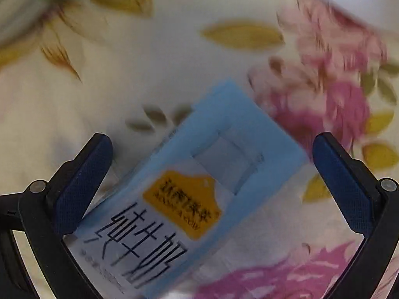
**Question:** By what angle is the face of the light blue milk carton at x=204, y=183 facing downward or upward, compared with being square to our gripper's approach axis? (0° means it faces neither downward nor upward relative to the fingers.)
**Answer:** Up by 35 degrees.

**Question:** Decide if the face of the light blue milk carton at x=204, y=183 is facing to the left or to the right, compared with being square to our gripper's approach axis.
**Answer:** Right.

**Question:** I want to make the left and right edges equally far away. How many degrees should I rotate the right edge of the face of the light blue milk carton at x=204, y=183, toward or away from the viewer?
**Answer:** Turn it toward the viewer by 8 degrees.

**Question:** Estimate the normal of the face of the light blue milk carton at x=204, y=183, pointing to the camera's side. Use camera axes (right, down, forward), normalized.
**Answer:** [0.13, 0.00, -0.99]

